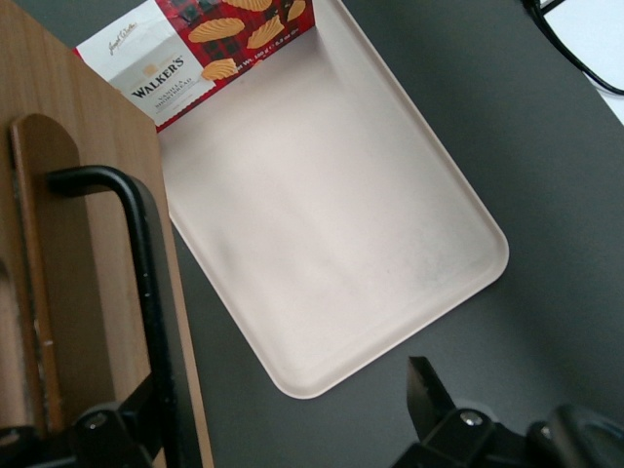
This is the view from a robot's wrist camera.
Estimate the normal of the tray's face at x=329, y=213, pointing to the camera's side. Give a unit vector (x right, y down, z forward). (-0.06, -0.04, -1.00)
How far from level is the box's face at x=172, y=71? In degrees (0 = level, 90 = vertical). 87 degrees
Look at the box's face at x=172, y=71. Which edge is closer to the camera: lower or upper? the upper edge
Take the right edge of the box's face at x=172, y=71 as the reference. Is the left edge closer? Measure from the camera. yes
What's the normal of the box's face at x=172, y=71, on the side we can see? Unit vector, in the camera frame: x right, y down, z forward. (0.59, 0.80, -0.13)
